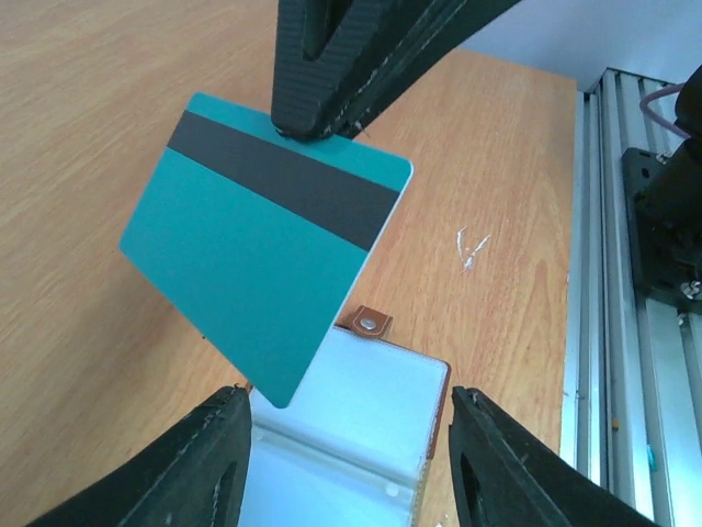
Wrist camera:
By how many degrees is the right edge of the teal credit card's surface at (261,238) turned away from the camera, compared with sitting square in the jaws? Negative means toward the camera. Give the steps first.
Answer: Normal (right, down, forward): (-0.55, -0.21, -0.81)
Line between the fingertips: (1.00, 0.01, -0.01)
Result: -33
